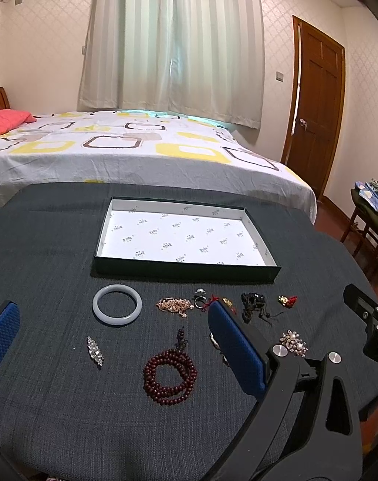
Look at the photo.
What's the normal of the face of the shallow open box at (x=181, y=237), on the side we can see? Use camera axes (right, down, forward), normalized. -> [0.20, -0.79, -0.58]
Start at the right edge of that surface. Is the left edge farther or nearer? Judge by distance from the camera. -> nearer
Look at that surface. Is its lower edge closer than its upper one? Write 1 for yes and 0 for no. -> 1
